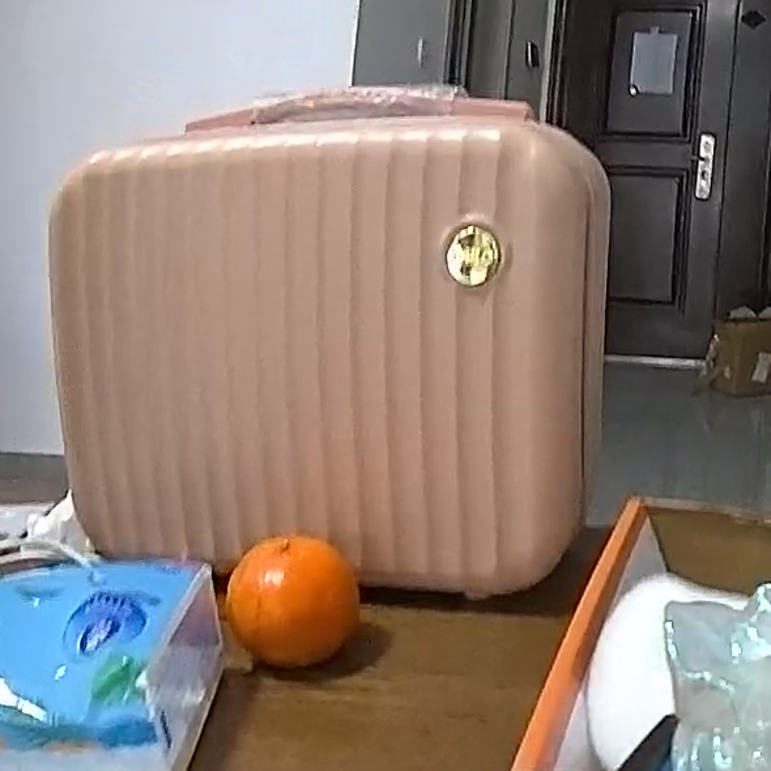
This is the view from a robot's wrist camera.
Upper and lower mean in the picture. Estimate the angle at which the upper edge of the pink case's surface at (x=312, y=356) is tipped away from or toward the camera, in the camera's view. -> Toward the camera by 11 deg.
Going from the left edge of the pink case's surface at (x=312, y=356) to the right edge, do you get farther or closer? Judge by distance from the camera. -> Closer.
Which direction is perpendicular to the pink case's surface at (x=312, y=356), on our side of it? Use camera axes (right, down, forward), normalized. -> (-0.33, 0.21, -0.92)
